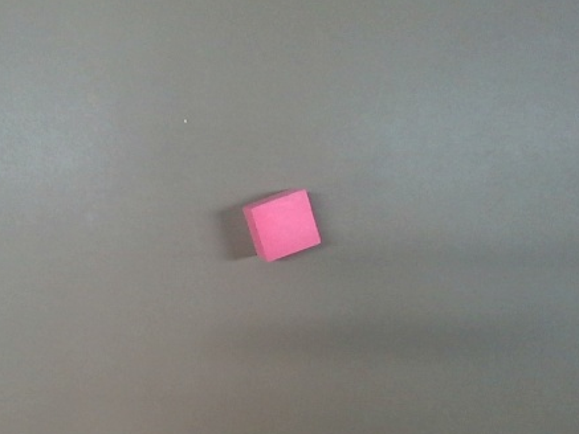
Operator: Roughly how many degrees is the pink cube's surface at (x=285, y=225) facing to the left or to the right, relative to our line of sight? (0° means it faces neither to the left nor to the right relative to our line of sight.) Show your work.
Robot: Normal (right, down, forward): x=0.19, y=0.08, z=-0.98
Result: To the right by 11 degrees.
